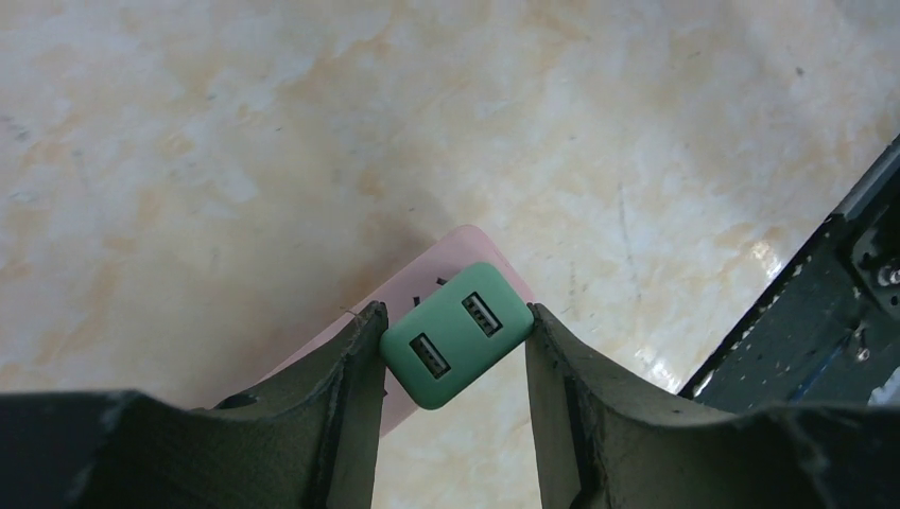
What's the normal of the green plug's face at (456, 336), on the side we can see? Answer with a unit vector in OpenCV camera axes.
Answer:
[-0.01, -0.11, -0.99]
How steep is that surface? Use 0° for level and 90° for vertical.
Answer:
20°
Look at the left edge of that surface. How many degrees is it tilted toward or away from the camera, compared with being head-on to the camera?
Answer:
0°
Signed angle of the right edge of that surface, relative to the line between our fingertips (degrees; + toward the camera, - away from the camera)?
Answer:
0
